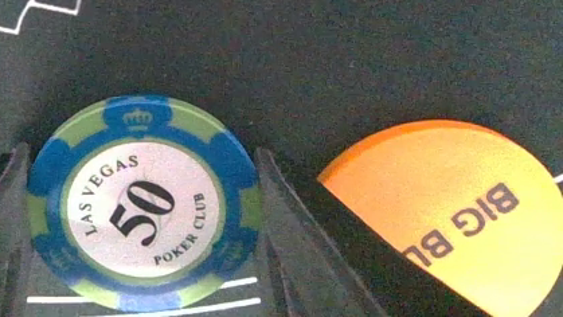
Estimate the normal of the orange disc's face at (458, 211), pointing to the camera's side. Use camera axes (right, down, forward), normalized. x=0.23, y=0.47, z=-0.86
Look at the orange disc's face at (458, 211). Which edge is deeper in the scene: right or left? right
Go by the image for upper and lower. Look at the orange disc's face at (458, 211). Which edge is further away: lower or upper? lower
